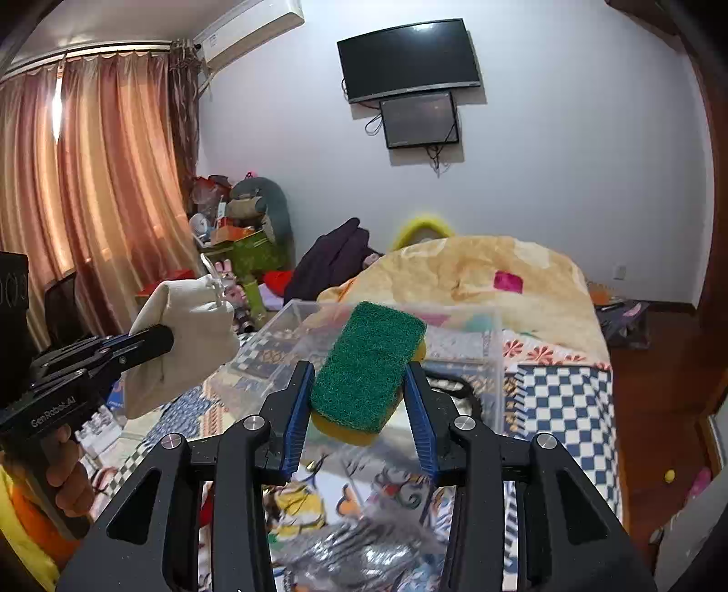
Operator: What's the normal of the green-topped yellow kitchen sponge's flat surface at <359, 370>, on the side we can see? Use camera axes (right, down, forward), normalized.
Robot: x=-0.02, y=-0.57, z=-0.82
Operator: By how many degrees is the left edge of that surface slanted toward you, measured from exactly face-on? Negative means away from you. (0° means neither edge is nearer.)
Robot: -2
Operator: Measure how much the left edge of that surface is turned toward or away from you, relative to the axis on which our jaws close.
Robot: Away by 2 degrees.
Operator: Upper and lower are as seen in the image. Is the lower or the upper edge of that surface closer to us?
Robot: Lower.
